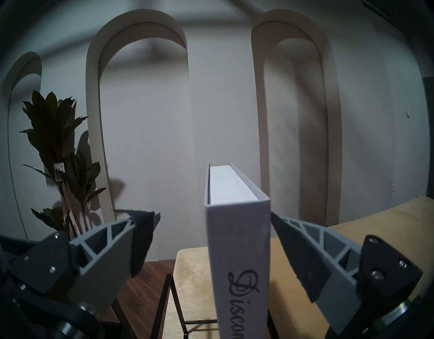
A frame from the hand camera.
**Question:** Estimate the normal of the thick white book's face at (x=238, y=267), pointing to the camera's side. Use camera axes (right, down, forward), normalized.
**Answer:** [-0.08, 0.15, -0.99]

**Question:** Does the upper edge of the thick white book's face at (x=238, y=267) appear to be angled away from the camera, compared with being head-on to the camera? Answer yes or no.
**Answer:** No.

